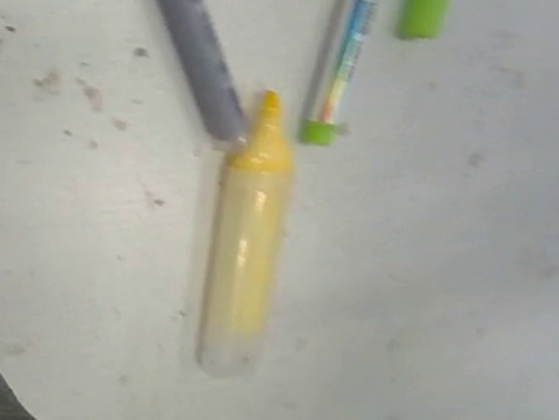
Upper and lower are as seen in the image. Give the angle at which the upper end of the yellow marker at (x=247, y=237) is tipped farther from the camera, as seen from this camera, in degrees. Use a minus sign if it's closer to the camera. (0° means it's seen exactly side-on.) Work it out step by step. Ends: upper (x=273, y=92); lower (x=223, y=376)
Axis, lower to upper (right, down, forward): (0.15, -0.96, -0.23)
Result: -16
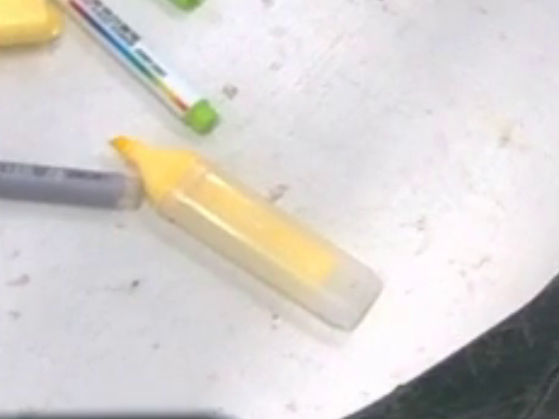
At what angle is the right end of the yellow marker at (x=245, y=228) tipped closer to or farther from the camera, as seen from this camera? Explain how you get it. Ends: right (x=368, y=308); left (x=113, y=140)
Axis, left to right (right, down, forward): (0.81, 0.59, -0.06)
Result: Closer to the camera by 4°.
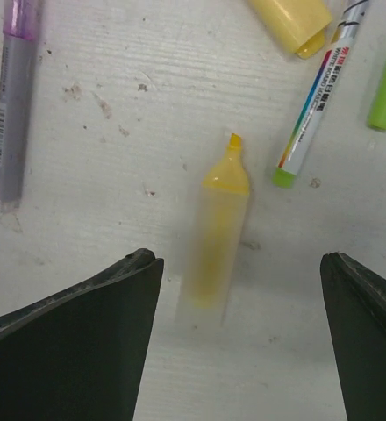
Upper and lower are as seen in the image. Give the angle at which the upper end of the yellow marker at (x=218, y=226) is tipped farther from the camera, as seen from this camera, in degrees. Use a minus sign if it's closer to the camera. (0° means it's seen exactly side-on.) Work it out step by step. Ends: upper (x=235, y=134); lower (x=200, y=321)
Axis, lower to upper (right, down, forward): (0.16, -0.95, -0.28)
Result: -19
